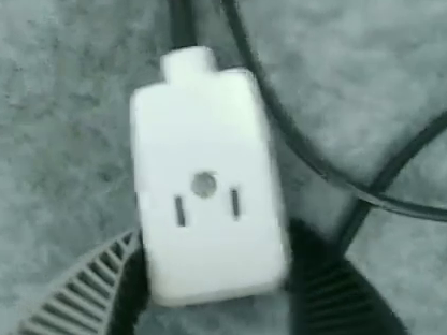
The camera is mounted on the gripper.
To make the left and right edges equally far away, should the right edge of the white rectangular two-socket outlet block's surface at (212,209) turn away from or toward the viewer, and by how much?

Turn it 5° away from the viewer.

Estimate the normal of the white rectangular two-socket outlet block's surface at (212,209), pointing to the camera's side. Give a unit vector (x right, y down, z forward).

x=-0.06, y=0.04, z=-1.00

